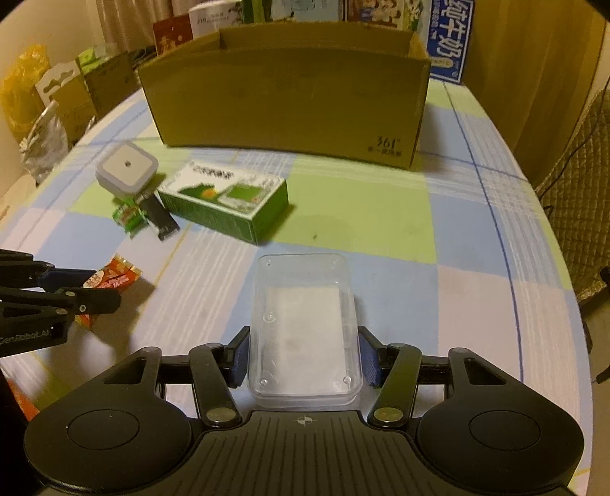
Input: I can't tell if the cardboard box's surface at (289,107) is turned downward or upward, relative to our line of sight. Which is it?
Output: Downward
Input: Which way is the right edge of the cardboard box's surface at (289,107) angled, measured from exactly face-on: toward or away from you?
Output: Toward me
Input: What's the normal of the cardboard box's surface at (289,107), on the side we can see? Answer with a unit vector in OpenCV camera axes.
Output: (-0.26, 0.78, -0.57)
